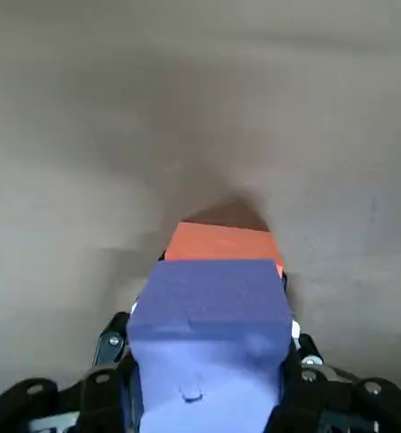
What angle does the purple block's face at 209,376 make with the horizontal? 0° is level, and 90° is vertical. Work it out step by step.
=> Normal (right, down, forward): (-0.08, 0.20, -0.98)
Up: (-0.09, 0.26, -0.96)
Result: 3°.
